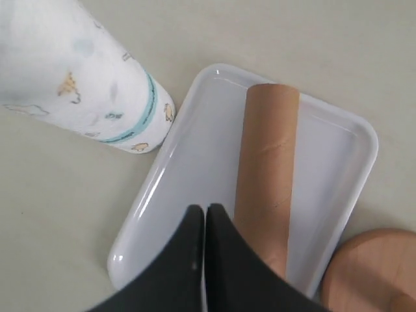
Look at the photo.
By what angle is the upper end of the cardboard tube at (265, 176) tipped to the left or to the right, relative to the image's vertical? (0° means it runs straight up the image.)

To the right by 3 degrees.

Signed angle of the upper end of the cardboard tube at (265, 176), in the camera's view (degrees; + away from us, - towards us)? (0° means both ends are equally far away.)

3

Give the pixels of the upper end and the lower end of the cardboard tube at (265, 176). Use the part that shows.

(270, 84) and (261, 274)

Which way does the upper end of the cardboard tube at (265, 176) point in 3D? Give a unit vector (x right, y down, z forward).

[0.07, -0.99, 0.09]

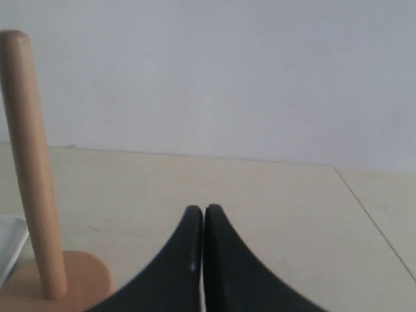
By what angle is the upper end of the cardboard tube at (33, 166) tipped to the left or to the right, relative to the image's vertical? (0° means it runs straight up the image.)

To the left by 9 degrees.

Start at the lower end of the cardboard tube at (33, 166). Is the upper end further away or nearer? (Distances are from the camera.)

Nearer.

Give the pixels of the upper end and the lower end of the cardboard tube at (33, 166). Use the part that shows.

(12, 30) and (55, 300)

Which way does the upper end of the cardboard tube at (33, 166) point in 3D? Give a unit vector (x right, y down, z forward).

[0.13, -0.85, -0.52]

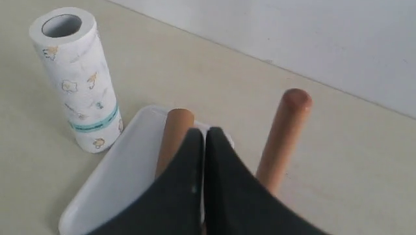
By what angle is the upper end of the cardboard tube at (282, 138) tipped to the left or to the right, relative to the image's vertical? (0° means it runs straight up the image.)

To the right by 19 degrees.

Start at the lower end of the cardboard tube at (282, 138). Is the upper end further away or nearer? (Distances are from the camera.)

Nearer.

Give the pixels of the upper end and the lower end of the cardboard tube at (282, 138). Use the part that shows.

(299, 89) and (265, 190)

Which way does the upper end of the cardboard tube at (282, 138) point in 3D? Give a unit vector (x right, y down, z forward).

[0.08, -0.67, -0.74]

